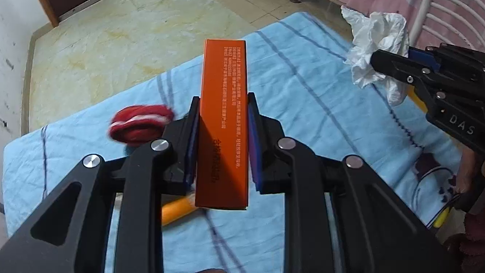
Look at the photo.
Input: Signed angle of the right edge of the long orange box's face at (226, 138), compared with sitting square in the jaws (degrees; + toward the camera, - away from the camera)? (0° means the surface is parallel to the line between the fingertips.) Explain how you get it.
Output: Normal (right, down, forward): x=0.07, y=-0.30, z=-0.95
Line between the fingertips: x=0.99, y=-0.02, z=0.10
Result: 1
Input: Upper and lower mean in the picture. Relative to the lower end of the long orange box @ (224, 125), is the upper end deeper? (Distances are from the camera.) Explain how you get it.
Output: Ends: upper (227, 40); lower (221, 209)
Axis, lower to upper (right, down, forward): x=0.00, y=-0.96, z=0.29
Result: Yes.
